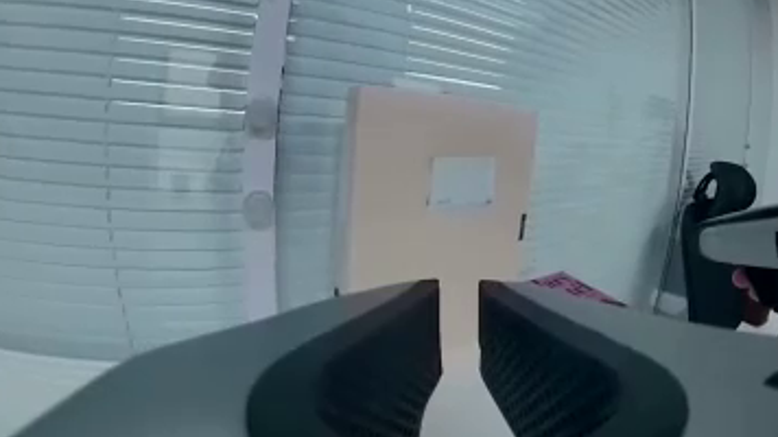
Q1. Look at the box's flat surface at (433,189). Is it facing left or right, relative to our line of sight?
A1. Right

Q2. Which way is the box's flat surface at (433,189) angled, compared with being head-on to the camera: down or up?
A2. Down

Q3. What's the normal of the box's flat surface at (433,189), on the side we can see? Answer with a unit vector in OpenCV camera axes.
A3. x=0.37, y=0.31, z=-0.88

